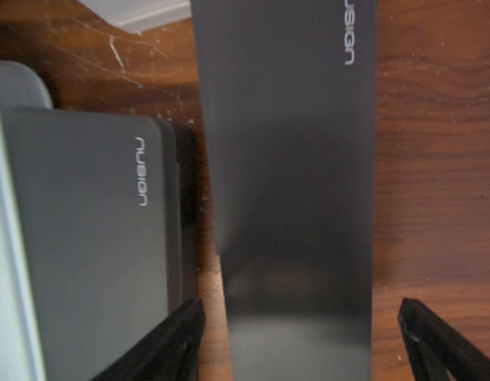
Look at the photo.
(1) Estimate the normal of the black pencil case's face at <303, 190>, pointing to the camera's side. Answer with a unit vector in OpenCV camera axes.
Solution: [-0.24, 0.15, -0.96]
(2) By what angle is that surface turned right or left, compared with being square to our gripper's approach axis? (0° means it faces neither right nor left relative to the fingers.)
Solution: left by 2 deg
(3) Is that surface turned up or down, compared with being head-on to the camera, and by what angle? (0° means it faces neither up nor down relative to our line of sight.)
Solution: down by 9 deg
